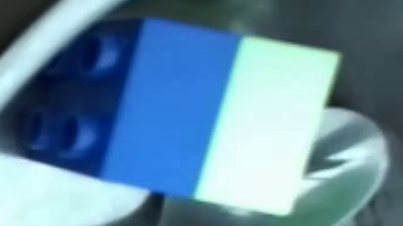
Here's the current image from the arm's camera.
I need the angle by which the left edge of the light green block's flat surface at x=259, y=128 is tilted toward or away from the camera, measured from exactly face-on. toward the camera by 32 degrees
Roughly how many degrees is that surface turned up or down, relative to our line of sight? down by 8 degrees
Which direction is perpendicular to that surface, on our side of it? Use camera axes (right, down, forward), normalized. x=0.48, y=0.10, z=-0.87
